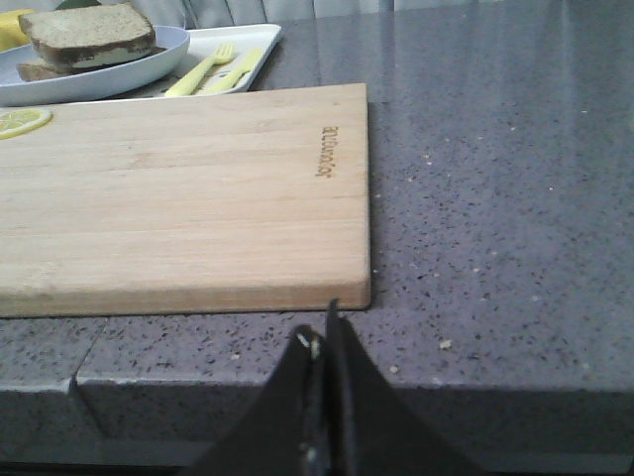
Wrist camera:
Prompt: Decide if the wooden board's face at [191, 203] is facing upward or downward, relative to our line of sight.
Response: up

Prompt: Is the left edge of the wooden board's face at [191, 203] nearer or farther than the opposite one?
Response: farther

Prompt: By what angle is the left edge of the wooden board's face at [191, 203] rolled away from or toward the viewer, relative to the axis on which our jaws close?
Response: away by 4°

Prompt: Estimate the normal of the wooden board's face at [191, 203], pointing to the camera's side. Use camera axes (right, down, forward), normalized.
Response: [-0.10, -0.81, -0.58]

